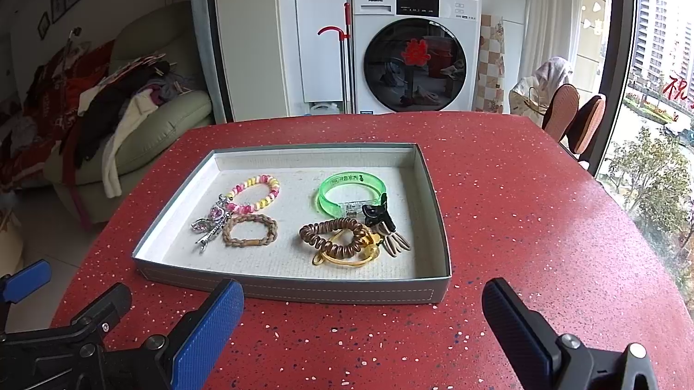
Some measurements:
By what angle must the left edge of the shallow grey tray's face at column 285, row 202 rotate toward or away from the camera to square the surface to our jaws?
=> Turn it 1° toward the camera
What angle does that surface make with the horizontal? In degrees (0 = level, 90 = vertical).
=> 1°
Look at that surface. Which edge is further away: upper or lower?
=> Upper
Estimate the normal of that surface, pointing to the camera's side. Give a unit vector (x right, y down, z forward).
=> [-0.05, -0.80, -0.60]
